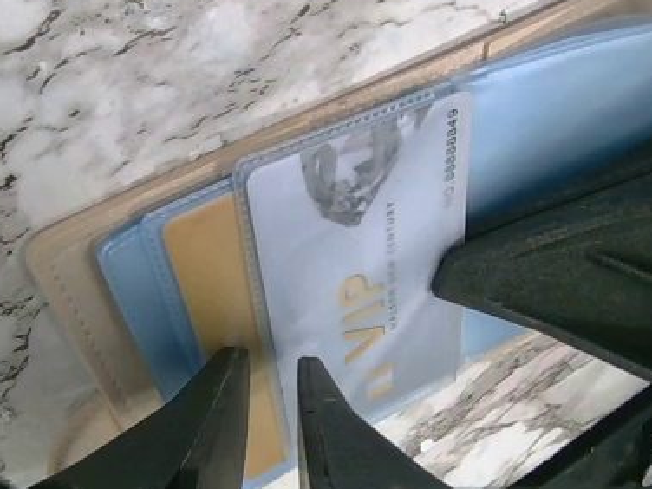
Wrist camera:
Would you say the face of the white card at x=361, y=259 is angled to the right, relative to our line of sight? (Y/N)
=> Y
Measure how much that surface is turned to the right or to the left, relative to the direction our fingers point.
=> 27 deg to the right
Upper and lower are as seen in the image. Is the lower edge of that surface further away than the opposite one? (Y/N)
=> Y
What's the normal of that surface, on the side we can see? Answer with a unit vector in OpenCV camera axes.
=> [0.48, 0.50, -0.72]
